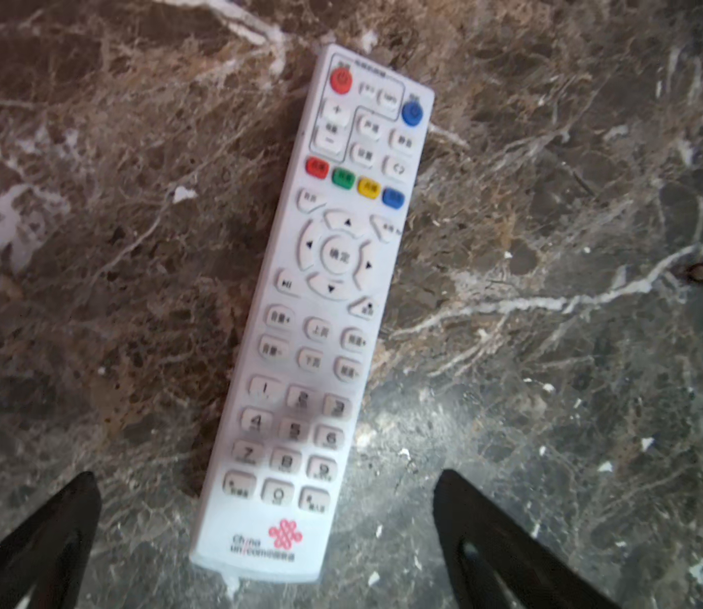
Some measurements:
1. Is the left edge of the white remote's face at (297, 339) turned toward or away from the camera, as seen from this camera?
toward
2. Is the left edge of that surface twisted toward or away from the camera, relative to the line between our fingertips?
toward
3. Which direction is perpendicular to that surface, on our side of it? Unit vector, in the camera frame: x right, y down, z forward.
[0.45, 0.03, -0.89]
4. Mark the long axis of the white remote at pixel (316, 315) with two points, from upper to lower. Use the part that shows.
(374, 50) and (256, 589)
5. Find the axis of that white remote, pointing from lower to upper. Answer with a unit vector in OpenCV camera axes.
[0.22, -0.97, 0.07]
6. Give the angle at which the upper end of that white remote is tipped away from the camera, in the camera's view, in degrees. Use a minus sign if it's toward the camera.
2
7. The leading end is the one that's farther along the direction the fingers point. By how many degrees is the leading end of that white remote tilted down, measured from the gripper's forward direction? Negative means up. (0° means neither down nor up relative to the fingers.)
-61
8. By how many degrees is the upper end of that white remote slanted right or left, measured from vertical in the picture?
right by 12°
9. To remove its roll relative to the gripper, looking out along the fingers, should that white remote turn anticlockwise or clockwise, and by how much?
turn it anticlockwise by 16°
